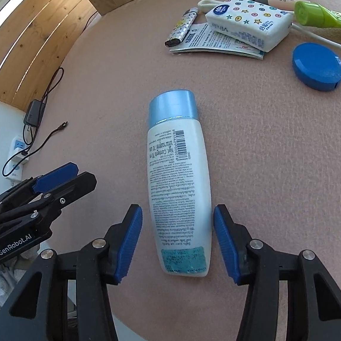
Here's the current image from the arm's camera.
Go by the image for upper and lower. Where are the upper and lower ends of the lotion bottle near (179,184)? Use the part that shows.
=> (172,89) and (185,278)
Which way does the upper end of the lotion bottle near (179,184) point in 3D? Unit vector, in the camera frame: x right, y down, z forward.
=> [-0.06, -0.98, 0.19]
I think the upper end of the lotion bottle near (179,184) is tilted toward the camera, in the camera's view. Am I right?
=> No
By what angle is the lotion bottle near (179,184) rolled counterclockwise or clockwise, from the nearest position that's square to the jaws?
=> Counterclockwise by 4 degrees
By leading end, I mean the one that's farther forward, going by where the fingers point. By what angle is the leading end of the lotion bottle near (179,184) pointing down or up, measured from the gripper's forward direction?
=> Up by 62 degrees
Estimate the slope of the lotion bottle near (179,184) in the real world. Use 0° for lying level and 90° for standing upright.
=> 3 degrees
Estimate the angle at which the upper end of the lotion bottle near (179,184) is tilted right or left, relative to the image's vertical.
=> Left by 4 degrees
